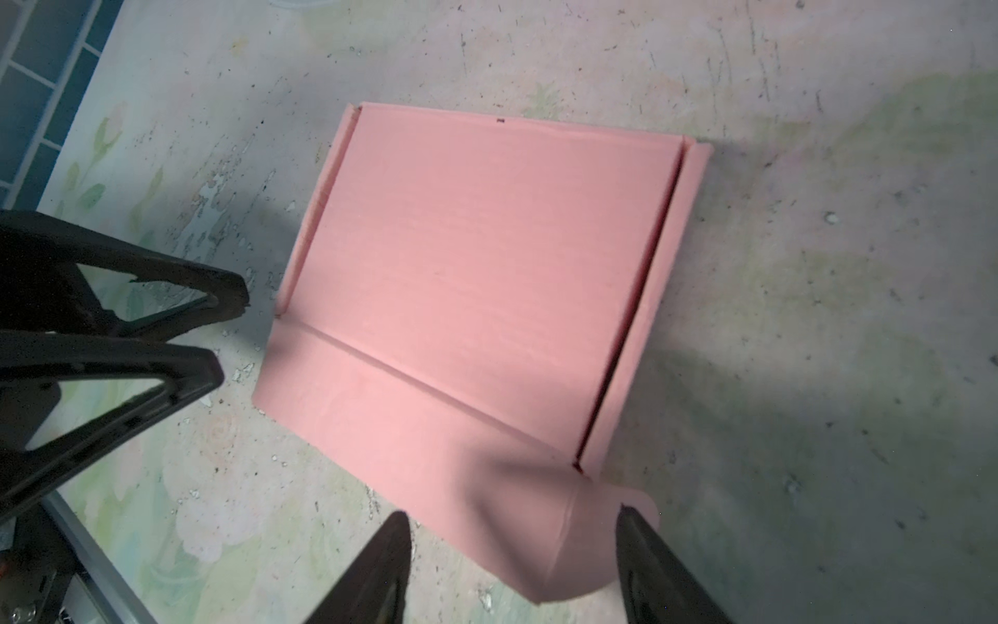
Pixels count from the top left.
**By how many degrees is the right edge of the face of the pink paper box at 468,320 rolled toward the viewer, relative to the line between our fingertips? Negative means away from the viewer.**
21

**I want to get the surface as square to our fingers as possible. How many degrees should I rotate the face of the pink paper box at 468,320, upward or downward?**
turn it 38° downward

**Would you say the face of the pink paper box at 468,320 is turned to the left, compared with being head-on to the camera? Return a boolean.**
true

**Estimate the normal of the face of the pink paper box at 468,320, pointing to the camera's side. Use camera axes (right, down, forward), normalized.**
(-0.37, -0.22, -0.90)

